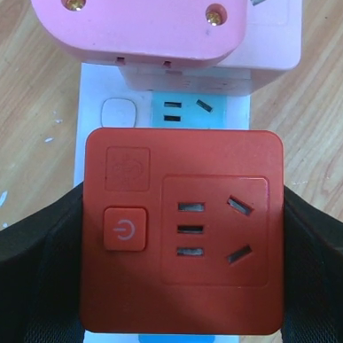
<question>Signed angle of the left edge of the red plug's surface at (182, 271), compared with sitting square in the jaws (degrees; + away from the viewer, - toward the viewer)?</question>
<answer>-2</answer>
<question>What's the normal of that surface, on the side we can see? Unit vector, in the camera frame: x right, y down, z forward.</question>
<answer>x=-0.01, y=0.06, z=-1.00</answer>
